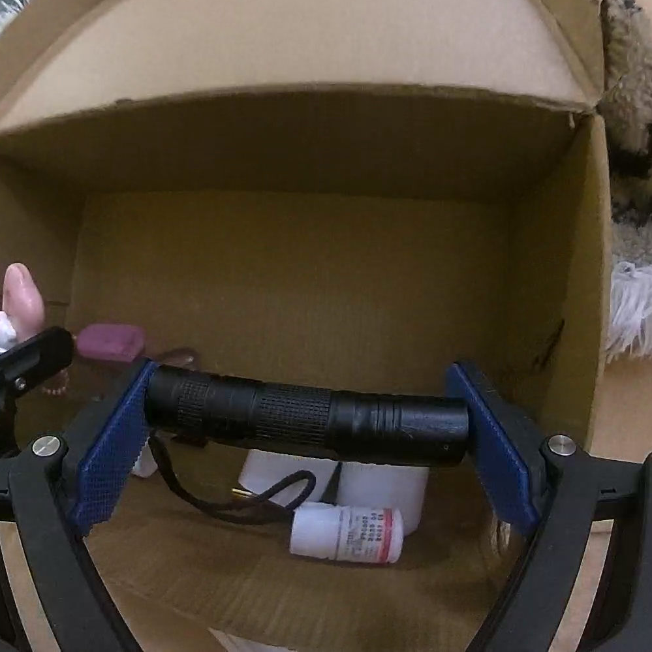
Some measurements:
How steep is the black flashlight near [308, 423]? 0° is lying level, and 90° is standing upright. 8 deg
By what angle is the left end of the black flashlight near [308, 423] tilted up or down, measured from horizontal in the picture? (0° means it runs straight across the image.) 7 deg up
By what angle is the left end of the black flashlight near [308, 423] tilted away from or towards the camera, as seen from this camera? 4 deg away from the camera
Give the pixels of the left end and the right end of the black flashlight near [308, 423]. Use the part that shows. [144, 392] and [474, 435]
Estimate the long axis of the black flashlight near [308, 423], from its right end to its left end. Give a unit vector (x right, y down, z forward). x=-0.99, y=-0.11, z=0.04
